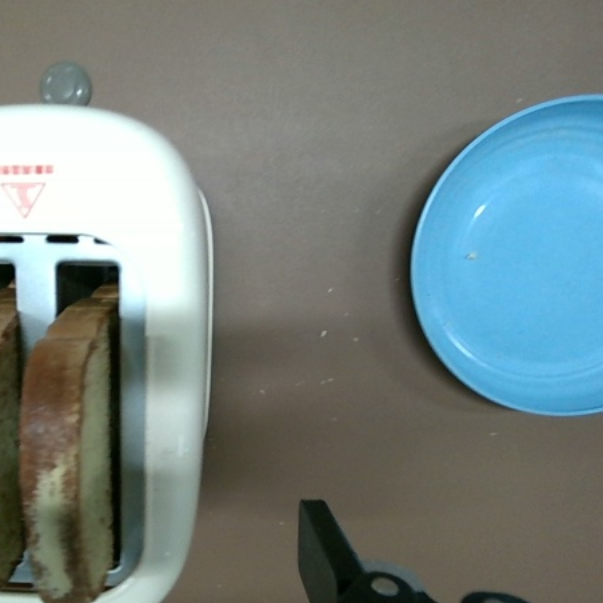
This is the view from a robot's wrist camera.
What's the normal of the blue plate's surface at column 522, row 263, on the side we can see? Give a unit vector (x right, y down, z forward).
x=0.19, y=0.12, z=-0.97
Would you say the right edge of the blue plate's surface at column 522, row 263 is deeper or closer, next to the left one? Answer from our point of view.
Deeper.
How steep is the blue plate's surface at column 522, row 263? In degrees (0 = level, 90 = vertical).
1°.
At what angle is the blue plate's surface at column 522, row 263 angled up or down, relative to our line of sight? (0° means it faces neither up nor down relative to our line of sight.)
4° down.
